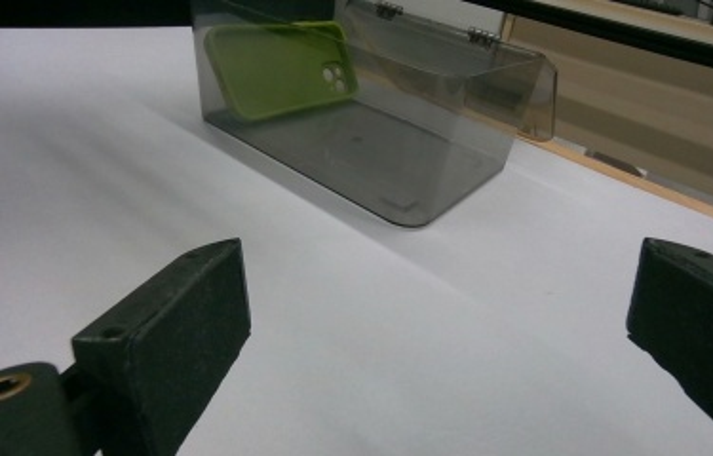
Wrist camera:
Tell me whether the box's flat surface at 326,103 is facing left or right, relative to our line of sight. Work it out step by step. Normal (right, down, forward): x=-0.63, y=0.39, z=-0.67
Result: Left
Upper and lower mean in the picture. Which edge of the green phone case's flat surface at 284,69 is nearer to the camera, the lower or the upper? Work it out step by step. Normal (right, down, forward): x=-0.64, y=0.38, z=-0.66
Result: Upper
